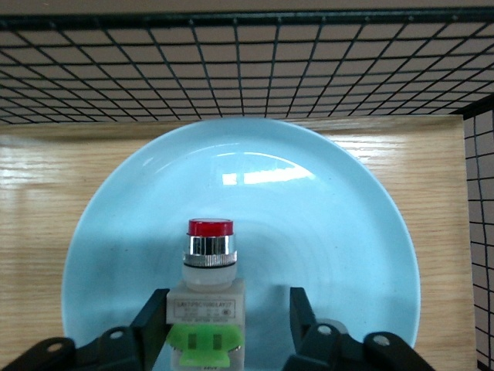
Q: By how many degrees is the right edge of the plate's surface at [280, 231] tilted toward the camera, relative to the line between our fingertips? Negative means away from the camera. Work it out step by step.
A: Normal (right, down, forward): x=0.01, y=-0.04, z=-1.00
Line between the fingertips: x=1.00, y=-0.02, z=-0.01
Result: -1
